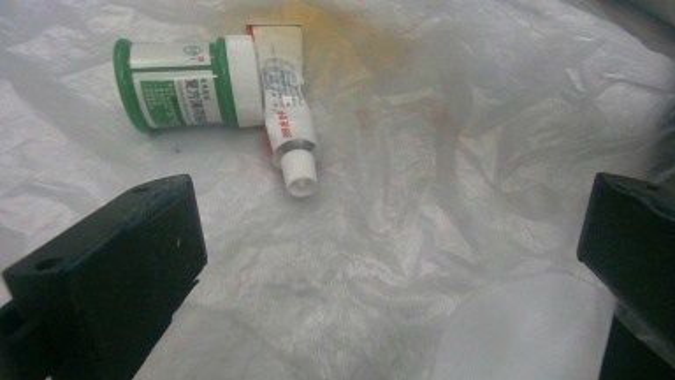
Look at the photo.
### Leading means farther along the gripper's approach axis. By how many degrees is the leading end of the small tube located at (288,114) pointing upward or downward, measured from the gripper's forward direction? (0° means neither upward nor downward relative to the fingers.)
39° upward

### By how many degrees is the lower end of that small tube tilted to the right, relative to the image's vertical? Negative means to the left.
10

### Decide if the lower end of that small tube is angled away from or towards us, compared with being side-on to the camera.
towards us

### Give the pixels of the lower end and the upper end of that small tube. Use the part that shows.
(302,195) and (273,24)

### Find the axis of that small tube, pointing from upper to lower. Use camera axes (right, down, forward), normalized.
(0.18, 0.77, -0.60)

